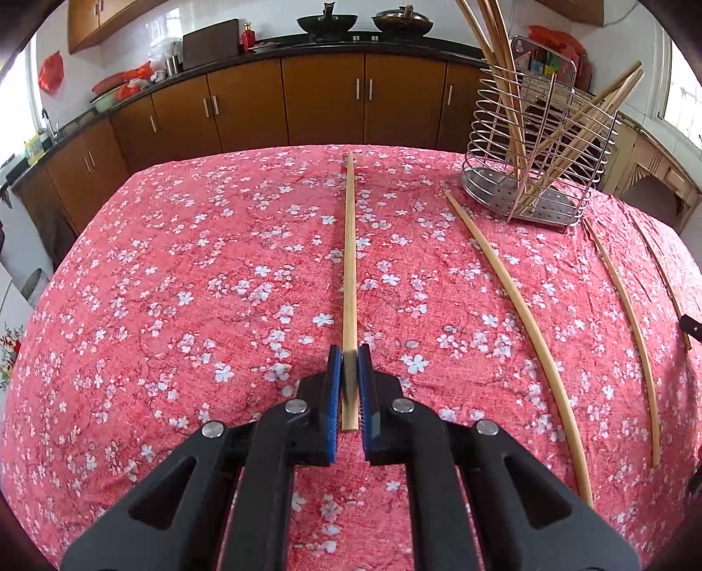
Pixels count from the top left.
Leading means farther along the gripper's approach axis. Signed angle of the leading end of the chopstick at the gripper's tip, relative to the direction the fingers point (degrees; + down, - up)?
-37
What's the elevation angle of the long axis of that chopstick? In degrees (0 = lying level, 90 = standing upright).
1°
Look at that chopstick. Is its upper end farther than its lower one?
yes
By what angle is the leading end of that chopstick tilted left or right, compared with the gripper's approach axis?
0°
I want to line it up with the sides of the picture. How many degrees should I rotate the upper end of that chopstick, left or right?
0°
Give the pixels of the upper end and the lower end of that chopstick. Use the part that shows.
[350, 152] and [350, 430]
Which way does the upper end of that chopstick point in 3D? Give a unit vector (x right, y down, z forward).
[0.00, -0.79, 0.62]
